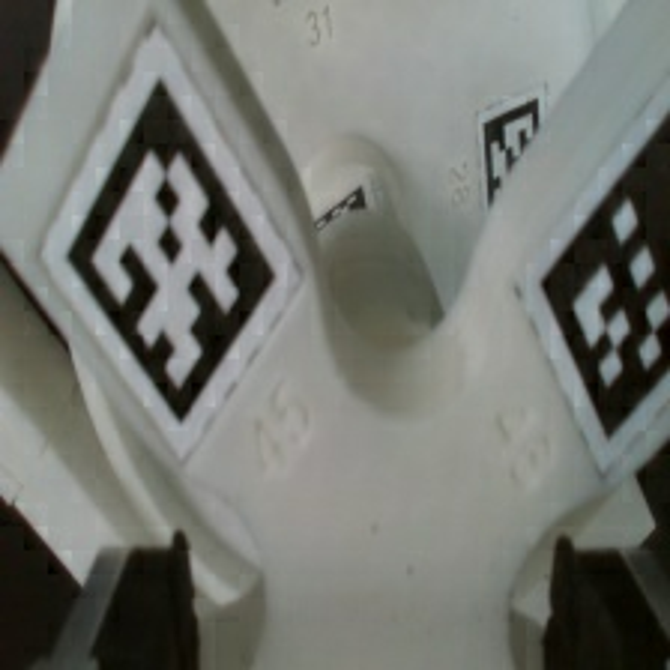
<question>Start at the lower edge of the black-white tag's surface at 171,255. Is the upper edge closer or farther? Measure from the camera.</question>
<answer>Closer</answer>
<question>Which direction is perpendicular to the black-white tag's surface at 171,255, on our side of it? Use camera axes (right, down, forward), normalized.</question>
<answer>[0.02, 0.43, -0.90]</answer>
